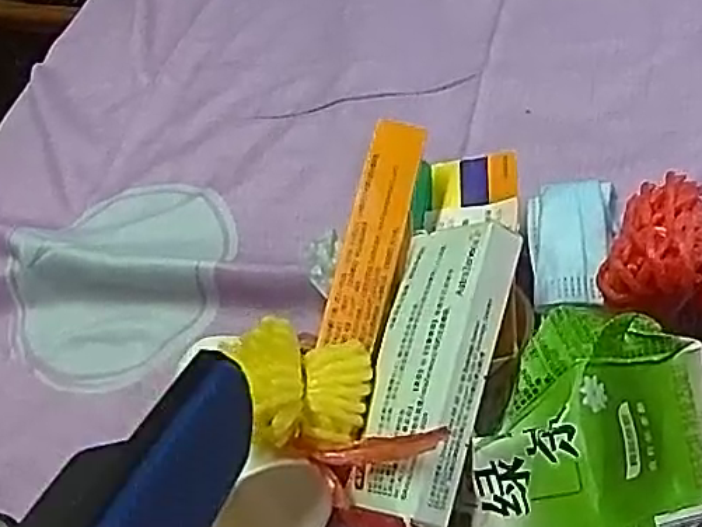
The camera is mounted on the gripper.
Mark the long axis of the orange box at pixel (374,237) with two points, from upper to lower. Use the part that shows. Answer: (403,121) and (346,353)
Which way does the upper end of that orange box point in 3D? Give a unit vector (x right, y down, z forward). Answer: x=0.23, y=-0.88, z=0.42
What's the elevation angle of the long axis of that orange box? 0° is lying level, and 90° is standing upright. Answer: 6 degrees
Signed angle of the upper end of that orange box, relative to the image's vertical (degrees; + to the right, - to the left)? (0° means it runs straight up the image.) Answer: 14
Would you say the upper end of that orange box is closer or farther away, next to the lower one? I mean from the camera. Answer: farther away
